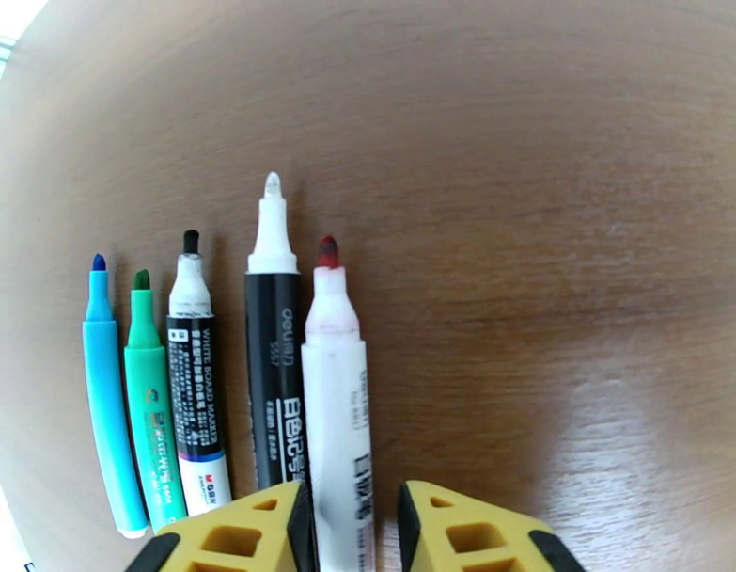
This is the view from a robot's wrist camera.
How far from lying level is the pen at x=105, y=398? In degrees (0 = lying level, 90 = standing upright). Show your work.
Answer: Ends: upper x=101, y=254; lower x=134, y=538
Axis, lower to upper (right, down, forward): [0.00, -1.00, 0.04]
Up: [-0.31, 0.00, -0.95]
Result: 2 degrees
